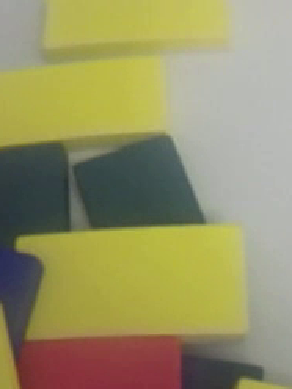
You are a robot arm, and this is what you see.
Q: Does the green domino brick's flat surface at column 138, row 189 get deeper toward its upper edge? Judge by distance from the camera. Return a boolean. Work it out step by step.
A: Normal (right, down, forward): [-0.13, -0.50, -0.86]
Result: True
